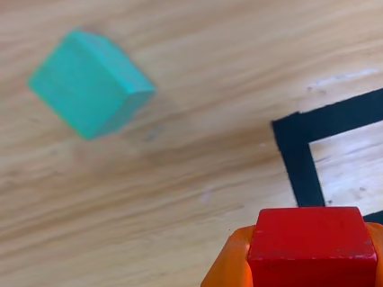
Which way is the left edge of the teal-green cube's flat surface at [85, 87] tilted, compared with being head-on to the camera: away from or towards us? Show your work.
Normal (right, down, forward): (-0.24, 0.15, -0.96)
Result: Away from us.
